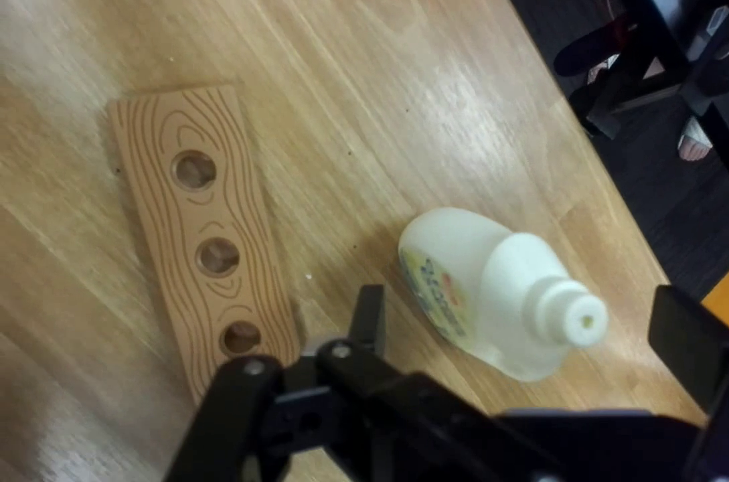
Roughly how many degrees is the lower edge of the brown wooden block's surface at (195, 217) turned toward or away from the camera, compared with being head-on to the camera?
2 degrees away
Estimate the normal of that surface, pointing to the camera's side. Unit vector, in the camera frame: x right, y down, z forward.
(0.22, 0.08, -0.97)
